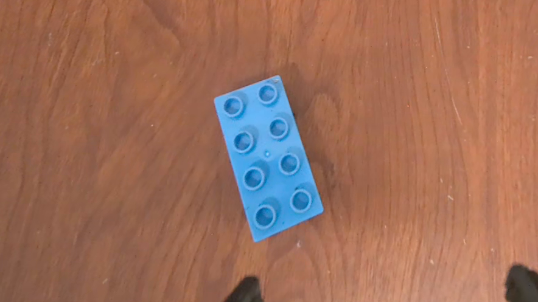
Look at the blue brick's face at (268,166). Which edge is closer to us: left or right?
Right
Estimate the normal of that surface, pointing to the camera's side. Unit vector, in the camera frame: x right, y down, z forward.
x=-0.14, y=-0.07, z=-0.99
